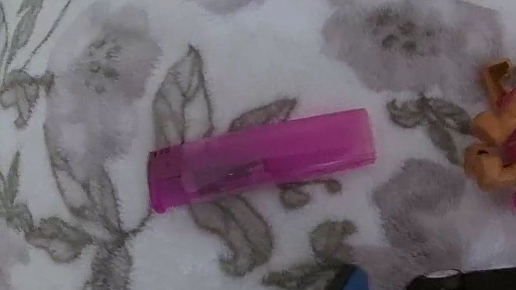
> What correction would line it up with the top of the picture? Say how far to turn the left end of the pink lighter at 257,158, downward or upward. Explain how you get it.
Ends: left 145,182; right 373,136
Result: Turn it 11 deg upward.
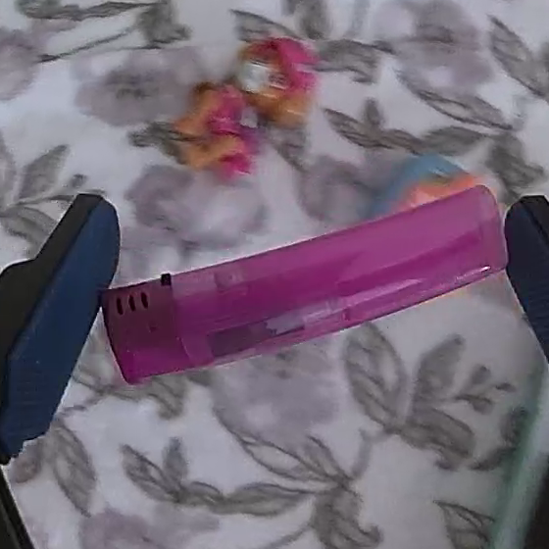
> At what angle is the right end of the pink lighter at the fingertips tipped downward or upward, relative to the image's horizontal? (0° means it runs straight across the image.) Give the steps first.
Ends: right 504,225; left 108,340
Result: 16 deg upward.
